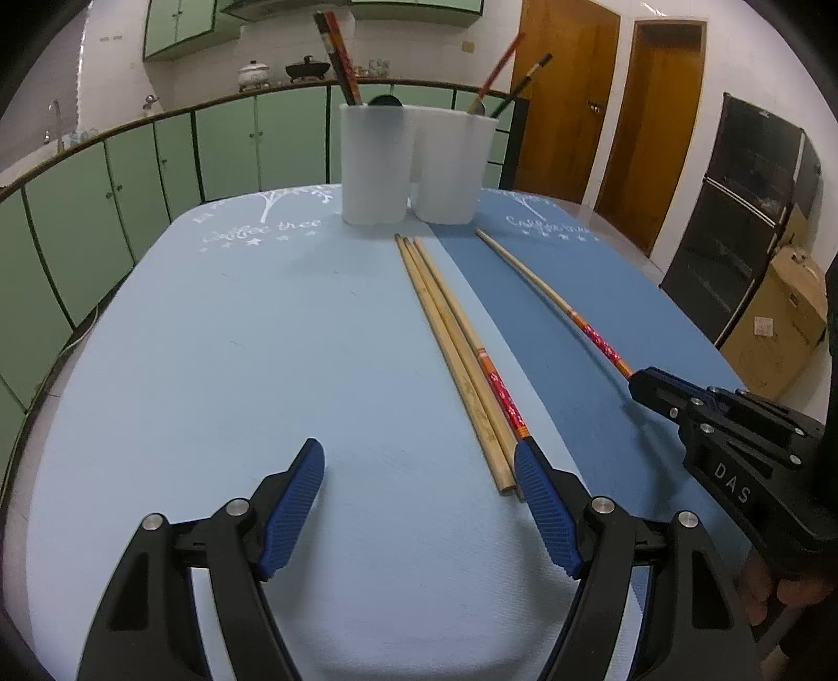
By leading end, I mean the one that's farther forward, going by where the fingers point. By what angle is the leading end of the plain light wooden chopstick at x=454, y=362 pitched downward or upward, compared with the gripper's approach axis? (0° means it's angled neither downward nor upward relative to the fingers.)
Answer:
31 degrees up
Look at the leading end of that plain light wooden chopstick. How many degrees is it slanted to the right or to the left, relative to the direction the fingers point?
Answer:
16 degrees left
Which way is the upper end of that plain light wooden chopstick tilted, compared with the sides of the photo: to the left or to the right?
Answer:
Left
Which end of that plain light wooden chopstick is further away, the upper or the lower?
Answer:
Upper
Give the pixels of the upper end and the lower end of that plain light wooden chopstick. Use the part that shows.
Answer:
x=395, y=235 and x=508, y=490
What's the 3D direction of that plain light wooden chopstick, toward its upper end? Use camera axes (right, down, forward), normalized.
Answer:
x=-0.25, y=-0.67, z=0.70
